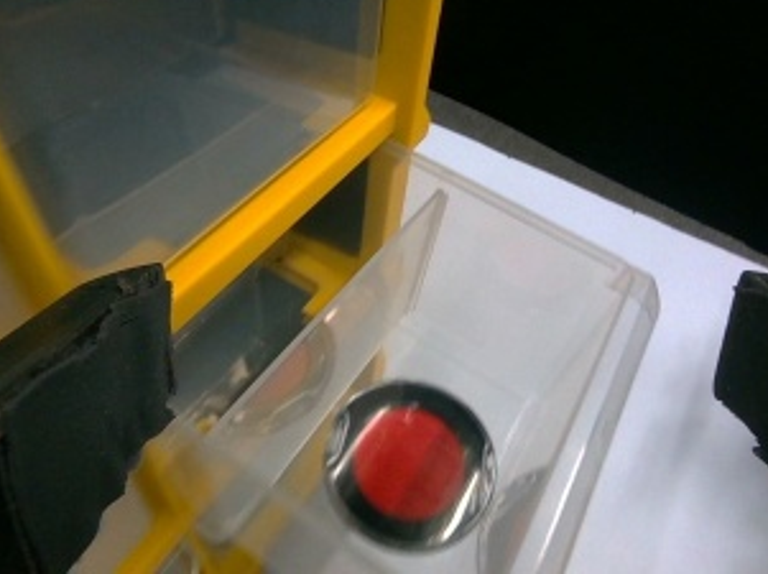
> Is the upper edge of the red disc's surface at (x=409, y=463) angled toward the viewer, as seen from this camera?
No.
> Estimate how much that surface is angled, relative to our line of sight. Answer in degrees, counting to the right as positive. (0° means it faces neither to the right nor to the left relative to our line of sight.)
6
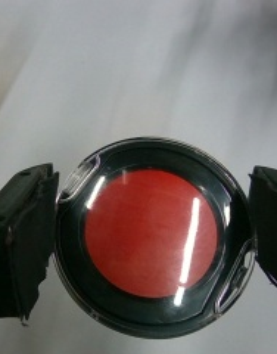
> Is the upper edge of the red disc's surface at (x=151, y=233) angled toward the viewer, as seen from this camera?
No.
